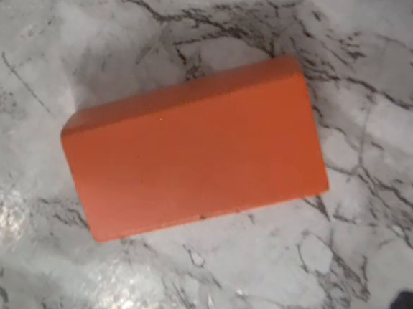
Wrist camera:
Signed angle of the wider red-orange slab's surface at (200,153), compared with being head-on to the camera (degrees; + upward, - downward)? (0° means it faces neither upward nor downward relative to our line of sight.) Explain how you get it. Normal (right, down, forward): x=-0.01, y=0.44, z=-0.90
Result: -26
